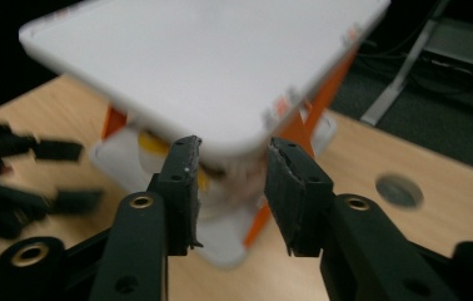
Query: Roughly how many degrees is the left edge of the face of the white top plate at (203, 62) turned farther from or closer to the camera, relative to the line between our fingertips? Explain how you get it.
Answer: Normal (right, down, forward): (0.03, -0.66, -0.75)
Line between the fingertips: (1.00, 0.01, 0.10)
Result: 3° farther from the camera
